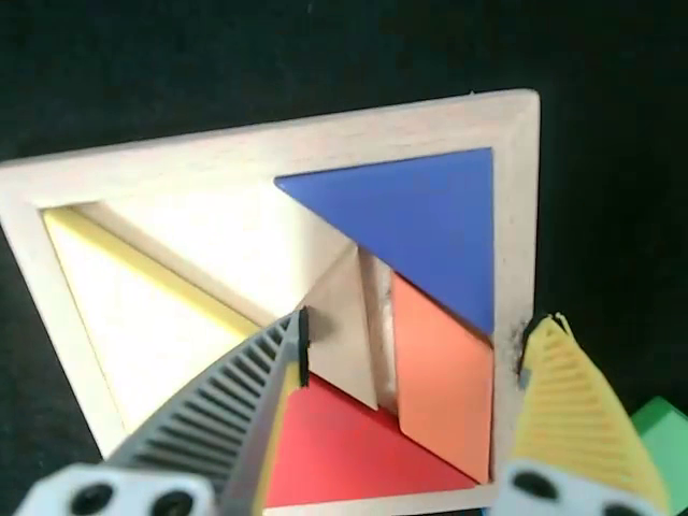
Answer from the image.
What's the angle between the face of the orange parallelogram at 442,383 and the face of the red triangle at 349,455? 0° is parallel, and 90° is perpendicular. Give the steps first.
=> Normal (right, down, forward): (0.04, 0.40, -0.92)
Other normal: (0.02, 0.41, -0.91)
Result: 1°
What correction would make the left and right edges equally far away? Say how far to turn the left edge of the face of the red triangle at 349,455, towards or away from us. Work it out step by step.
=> Normal (right, down, forward): (0.02, 0.41, -0.91)
Result: turn it 2° away from us
